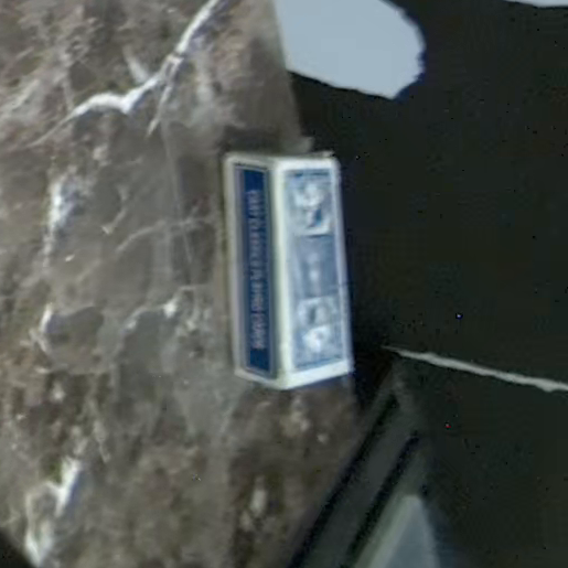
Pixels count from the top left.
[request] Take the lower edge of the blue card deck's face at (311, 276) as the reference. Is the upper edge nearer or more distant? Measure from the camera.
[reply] nearer
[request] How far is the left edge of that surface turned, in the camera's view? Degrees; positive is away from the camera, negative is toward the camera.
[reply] -68
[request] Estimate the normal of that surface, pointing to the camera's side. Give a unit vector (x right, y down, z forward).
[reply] (0.91, 0.14, -0.39)
